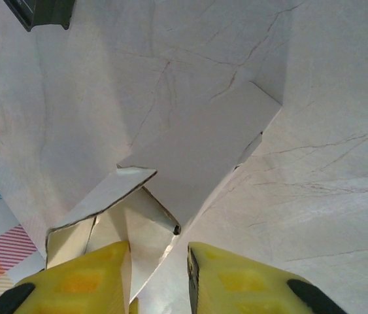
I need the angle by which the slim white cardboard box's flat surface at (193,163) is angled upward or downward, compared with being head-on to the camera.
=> up by 45 deg
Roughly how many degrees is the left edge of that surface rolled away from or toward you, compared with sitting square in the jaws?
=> toward by 10 deg
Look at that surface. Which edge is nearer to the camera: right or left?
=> left
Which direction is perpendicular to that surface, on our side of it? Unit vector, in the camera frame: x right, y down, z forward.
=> (0.24, -0.70, -0.67)
